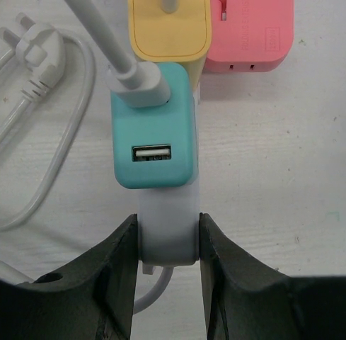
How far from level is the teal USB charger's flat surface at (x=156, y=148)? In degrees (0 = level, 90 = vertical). 8 degrees
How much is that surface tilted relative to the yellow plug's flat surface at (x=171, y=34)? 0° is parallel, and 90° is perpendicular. 5 degrees
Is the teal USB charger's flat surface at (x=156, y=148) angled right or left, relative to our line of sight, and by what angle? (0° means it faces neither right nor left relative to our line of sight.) left by 5 degrees
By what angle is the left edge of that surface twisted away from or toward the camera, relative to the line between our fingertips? toward by 1 degree
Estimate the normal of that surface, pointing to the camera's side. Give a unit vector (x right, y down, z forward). (-0.02, 0.04, -1.00)
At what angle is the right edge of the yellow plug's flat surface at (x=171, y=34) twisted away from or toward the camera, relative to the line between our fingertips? toward by 2 degrees
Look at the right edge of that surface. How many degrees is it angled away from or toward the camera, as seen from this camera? toward by 5 degrees
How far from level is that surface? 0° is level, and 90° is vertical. 9 degrees
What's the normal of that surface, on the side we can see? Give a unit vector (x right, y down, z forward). (-0.07, -0.04, -1.00)
